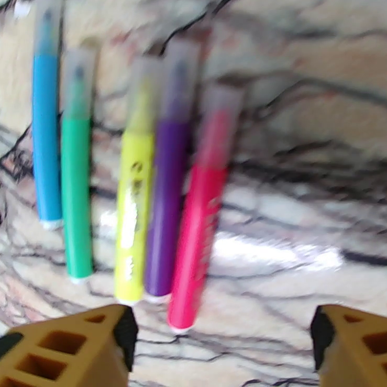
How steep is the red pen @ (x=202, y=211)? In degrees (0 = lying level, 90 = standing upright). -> 3°
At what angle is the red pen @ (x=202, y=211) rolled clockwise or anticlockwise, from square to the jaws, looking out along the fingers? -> clockwise by 13°
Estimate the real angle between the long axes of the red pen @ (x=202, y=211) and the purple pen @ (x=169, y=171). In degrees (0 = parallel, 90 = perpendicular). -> 4°
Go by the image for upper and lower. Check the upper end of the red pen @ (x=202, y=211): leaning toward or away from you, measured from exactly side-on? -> toward
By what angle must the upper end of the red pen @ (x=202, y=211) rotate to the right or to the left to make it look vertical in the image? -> turn it left by 11°
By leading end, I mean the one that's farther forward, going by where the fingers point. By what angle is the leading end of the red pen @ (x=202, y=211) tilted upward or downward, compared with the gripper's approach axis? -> up by 66°
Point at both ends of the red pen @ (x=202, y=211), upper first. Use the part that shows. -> (x=226, y=84) and (x=178, y=334)
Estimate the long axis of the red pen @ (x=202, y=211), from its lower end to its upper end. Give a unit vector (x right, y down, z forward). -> x=0.18, y=-0.95, z=-0.28
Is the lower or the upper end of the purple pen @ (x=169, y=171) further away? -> lower
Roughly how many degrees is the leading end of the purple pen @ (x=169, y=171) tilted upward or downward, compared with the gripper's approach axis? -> up by 64°
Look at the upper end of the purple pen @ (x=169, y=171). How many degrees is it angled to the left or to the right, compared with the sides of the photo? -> right by 6°
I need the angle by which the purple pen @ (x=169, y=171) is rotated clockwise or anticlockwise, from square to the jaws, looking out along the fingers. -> clockwise by 9°
